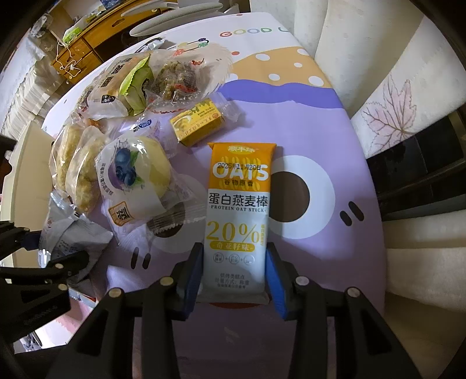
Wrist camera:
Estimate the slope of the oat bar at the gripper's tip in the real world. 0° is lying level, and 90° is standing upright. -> 0 degrees
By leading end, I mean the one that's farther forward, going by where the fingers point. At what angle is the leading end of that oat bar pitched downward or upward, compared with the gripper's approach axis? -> Up by 66 degrees
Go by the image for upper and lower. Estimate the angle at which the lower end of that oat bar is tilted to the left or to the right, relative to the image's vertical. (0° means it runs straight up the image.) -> Left by 5 degrees
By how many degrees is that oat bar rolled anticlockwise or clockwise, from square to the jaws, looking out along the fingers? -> Clockwise by 5 degrees
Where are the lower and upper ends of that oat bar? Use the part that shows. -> (230, 307) and (243, 140)
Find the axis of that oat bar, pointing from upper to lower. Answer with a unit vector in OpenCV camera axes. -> [-0.08, 0.97, -0.21]
